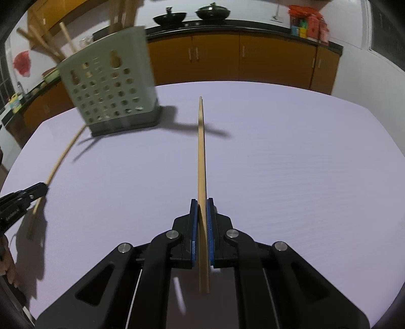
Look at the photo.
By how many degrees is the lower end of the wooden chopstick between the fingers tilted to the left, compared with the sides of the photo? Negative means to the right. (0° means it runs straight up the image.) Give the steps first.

Ends: lower (x=204, y=293); upper (x=200, y=96)
Result: -1

